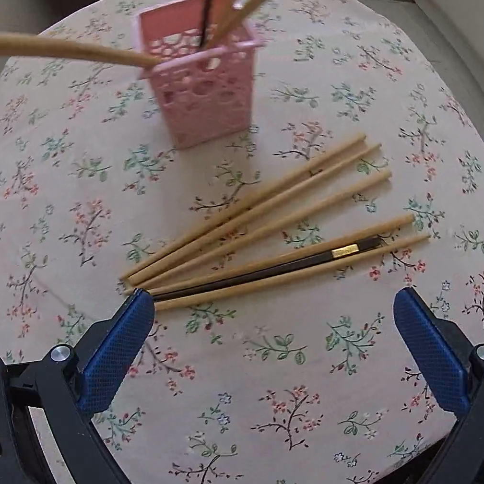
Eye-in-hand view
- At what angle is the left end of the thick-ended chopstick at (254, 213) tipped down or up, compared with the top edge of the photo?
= Down by 29°.
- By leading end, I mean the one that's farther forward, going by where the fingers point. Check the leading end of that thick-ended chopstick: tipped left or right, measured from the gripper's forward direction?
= Right.
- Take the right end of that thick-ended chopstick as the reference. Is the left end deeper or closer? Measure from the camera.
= Closer.
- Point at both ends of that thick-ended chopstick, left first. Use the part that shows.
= (130, 283) and (379, 143)
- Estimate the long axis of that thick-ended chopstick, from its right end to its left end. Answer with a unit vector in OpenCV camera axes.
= (-0.86, 0.50, -0.08)
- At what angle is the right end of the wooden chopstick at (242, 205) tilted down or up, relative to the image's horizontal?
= Up by 31°.
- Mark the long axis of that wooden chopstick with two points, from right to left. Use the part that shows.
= (365, 135) and (121, 279)
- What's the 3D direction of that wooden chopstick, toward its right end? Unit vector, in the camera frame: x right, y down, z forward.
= (0.85, -0.52, 0.07)
